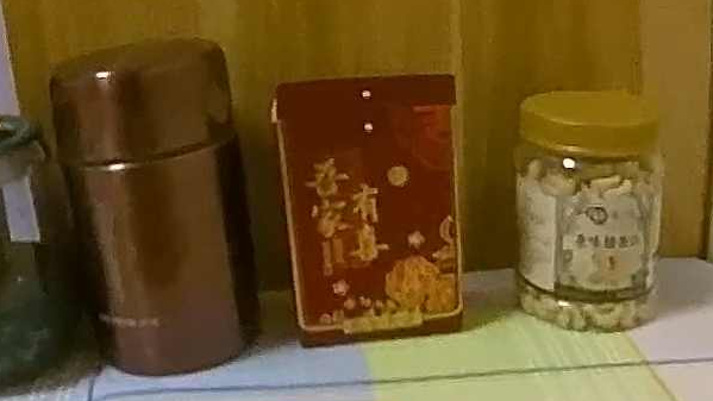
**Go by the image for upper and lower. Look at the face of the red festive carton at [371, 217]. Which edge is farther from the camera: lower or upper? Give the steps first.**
Normal (right, down, forward): (0.16, 0.30, -0.94)
Result: the lower edge

